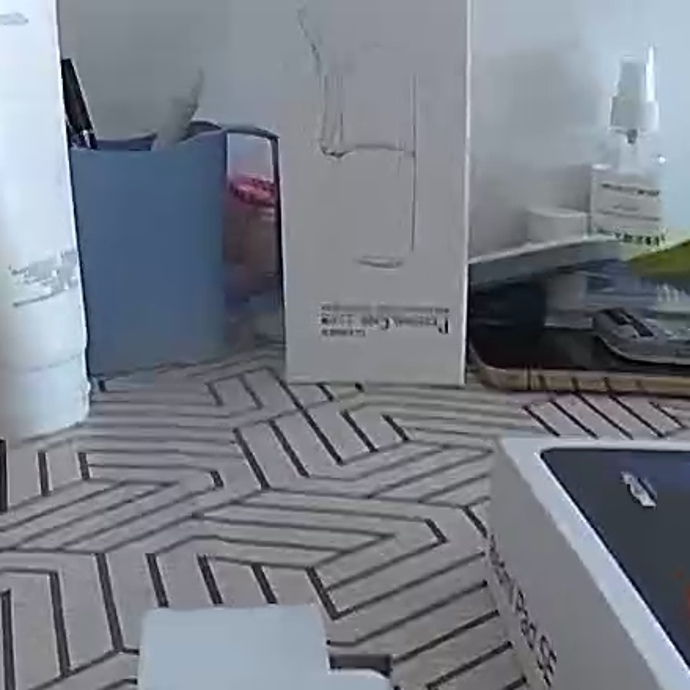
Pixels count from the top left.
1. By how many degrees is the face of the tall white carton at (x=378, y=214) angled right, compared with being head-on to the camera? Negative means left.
-1
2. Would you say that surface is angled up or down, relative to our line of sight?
Down.
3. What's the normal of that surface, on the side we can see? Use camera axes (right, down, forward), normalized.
[-0.04, 0.28, -0.96]
